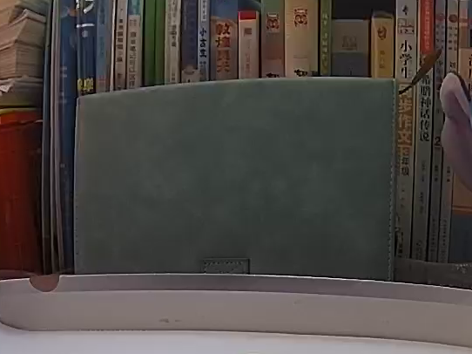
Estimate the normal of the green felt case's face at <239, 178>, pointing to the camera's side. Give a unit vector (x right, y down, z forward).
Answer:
x=-0.22, y=-0.14, z=-0.97
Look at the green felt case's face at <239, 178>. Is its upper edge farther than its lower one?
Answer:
yes
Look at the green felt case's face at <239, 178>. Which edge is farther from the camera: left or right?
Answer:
the left edge
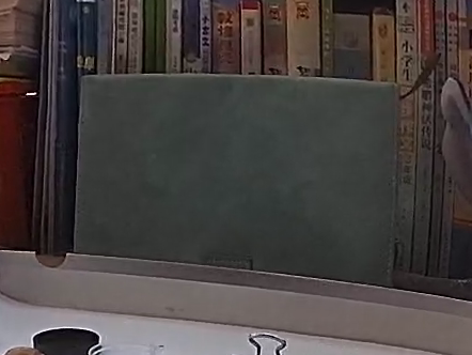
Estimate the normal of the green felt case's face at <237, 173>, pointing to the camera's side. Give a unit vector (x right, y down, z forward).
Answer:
x=-0.18, y=-0.15, z=-0.97
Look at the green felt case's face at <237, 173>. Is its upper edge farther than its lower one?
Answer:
yes
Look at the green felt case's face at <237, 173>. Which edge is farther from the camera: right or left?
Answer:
the left edge
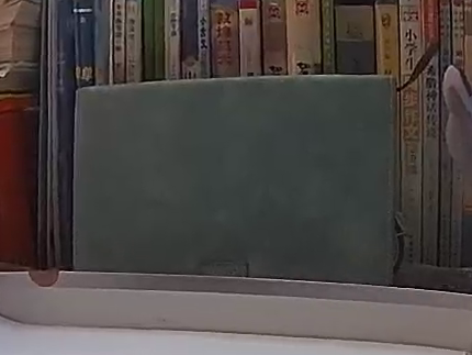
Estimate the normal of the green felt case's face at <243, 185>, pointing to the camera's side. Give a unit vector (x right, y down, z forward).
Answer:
x=-0.25, y=-0.12, z=-0.96
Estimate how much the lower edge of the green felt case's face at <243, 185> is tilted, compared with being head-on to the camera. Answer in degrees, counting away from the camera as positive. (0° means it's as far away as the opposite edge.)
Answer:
-6
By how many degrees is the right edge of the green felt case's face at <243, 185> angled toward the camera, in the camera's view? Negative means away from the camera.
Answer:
14
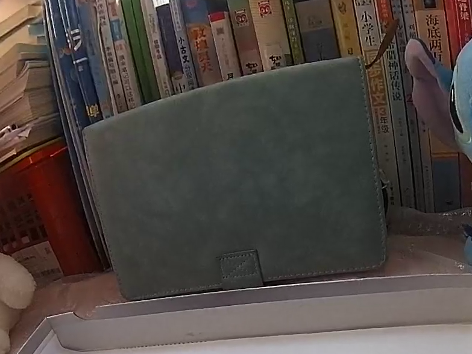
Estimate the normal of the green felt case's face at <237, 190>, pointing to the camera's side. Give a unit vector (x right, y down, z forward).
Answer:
x=-0.30, y=0.07, z=-0.95
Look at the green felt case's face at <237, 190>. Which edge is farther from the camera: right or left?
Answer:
the left edge
